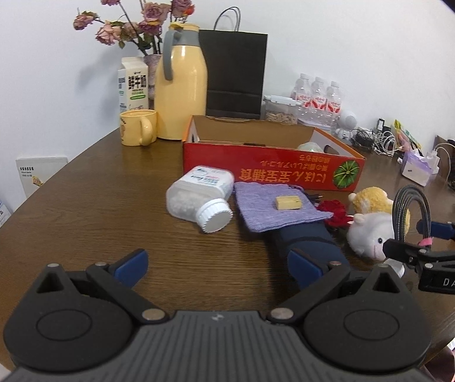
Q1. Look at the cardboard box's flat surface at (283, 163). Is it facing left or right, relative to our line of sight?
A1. right

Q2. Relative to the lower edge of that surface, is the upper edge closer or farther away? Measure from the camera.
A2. closer

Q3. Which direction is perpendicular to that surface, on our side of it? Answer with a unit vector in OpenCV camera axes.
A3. [0.10, 0.54, -0.84]

